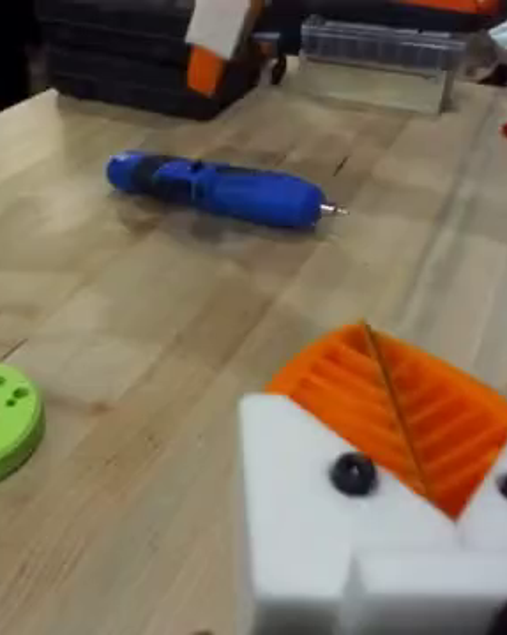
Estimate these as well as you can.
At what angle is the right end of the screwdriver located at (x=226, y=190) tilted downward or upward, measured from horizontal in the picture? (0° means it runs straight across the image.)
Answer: down by 12°
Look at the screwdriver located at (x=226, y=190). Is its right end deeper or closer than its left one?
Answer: closer
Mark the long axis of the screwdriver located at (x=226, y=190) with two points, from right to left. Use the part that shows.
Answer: (x=344, y=214) and (x=106, y=166)
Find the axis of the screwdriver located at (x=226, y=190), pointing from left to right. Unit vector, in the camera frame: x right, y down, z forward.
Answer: [0.92, 0.26, -0.30]
